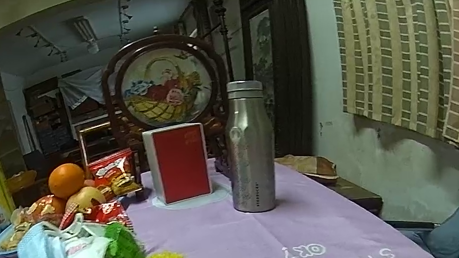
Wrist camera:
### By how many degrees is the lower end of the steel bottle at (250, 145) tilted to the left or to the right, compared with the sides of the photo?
To the right by 3°

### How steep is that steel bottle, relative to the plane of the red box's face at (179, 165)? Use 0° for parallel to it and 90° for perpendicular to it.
5°

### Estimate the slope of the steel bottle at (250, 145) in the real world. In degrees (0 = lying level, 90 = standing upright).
82°

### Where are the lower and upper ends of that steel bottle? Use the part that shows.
(253, 212) and (245, 80)

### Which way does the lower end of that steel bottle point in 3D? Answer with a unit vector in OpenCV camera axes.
x=0.06, y=1.00, z=-0.03

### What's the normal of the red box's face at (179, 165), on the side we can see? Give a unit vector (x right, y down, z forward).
x=0.41, y=0.04, z=-0.91

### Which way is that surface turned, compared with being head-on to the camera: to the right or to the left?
To the right

